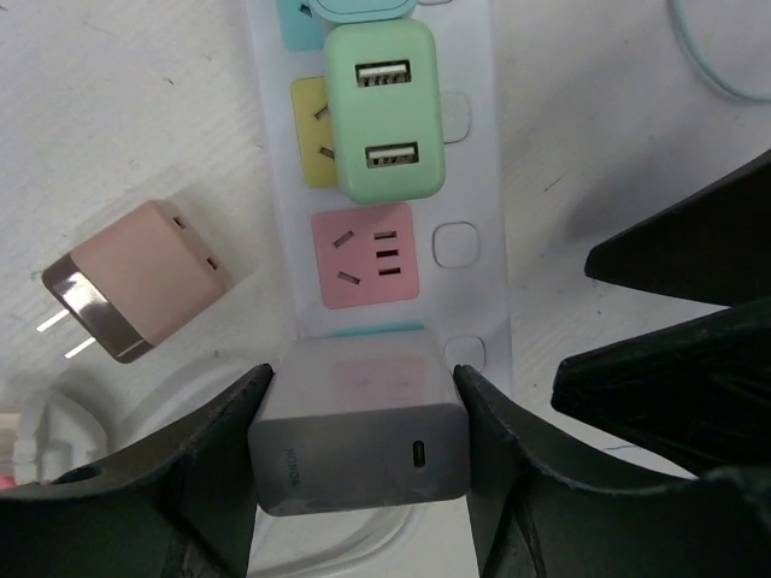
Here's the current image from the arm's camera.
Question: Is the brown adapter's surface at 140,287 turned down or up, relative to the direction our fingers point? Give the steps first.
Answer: Normal (right, down, forward): (0.24, 0.17, -0.96)
Fingers: (0.00, -0.74, 0.67)
Result: Up

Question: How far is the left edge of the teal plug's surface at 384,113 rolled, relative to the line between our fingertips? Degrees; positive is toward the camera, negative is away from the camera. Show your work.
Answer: Normal (right, down, forward): (0.11, 0.23, -0.97)
Line between the fingertips: (1.00, 0.00, 0.00)
Result: 7

